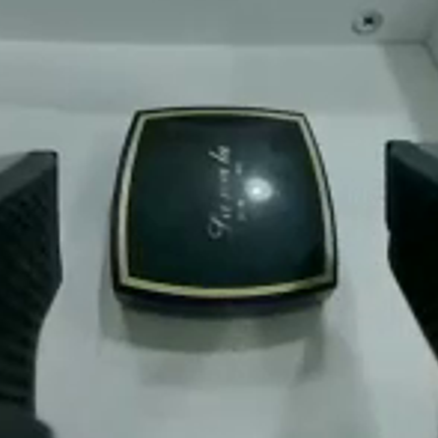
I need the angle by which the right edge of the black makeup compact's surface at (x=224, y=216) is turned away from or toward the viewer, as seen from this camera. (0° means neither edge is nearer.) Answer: away by 4 deg
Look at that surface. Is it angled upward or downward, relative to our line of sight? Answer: up
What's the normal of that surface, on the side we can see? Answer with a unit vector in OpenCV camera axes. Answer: [0.06, -0.38, -0.92]
